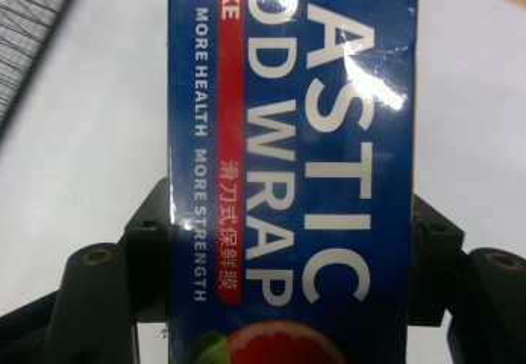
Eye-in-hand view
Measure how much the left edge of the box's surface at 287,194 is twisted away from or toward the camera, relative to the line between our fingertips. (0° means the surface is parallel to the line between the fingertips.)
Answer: 2 degrees away from the camera
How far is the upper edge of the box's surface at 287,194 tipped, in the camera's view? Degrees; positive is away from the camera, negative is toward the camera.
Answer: -8
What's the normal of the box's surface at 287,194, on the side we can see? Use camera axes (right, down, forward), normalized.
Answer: x=0.04, y=0.10, z=-0.99
